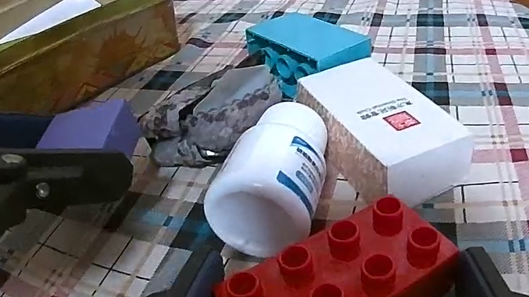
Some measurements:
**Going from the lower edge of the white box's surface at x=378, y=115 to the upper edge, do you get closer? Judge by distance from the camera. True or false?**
false

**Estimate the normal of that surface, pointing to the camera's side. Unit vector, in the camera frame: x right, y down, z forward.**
x=-0.17, y=-0.78, z=-0.60

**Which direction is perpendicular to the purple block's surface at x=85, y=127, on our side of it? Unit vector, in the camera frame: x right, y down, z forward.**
x=-0.21, y=-0.74, z=-0.64

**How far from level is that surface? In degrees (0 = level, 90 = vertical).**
6 deg

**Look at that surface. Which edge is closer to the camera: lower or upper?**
lower

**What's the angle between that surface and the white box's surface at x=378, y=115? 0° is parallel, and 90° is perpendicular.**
4 deg

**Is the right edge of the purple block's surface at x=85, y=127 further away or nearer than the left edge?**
nearer

